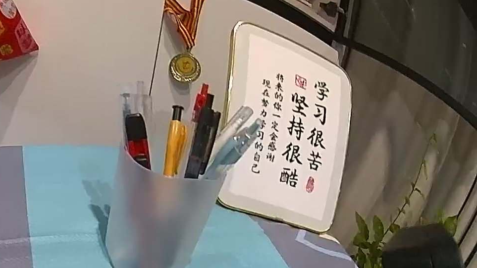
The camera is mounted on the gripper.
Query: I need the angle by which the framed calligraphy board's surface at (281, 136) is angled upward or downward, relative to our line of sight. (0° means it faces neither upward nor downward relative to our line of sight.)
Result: 4° up.
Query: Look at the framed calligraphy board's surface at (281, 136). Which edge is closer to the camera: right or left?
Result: Left.
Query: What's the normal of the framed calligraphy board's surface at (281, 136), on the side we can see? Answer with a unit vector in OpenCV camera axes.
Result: x=0.39, y=-0.07, z=-0.92
